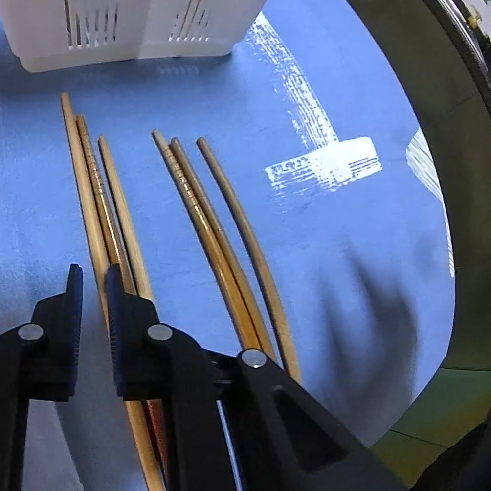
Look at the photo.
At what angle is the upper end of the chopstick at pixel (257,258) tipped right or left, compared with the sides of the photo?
21 degrees left
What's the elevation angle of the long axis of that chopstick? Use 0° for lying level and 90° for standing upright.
1 degree
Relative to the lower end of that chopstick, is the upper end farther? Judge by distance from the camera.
no
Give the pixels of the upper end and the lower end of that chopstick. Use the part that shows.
(200,137) and (296,383)
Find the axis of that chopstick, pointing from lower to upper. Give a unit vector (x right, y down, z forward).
[-0.41, -0.90, -0.14]
